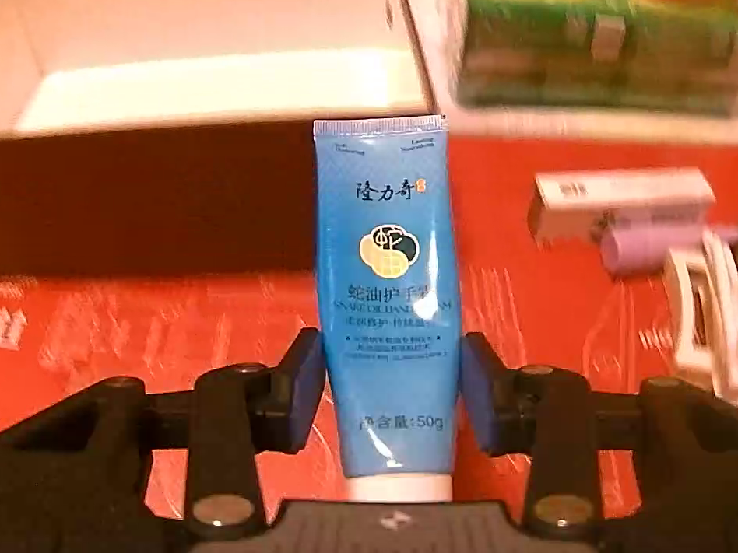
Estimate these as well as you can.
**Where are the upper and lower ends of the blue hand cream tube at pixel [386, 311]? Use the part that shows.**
[375, 116] and [398, 505]

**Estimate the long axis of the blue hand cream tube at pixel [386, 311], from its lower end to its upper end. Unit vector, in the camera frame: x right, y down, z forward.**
[-0.05, -0.95, 0.31]

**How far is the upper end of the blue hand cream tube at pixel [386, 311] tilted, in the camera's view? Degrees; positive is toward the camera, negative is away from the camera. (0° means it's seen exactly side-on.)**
-16

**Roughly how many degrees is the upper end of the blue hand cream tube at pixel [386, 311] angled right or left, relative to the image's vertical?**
Left by 3°

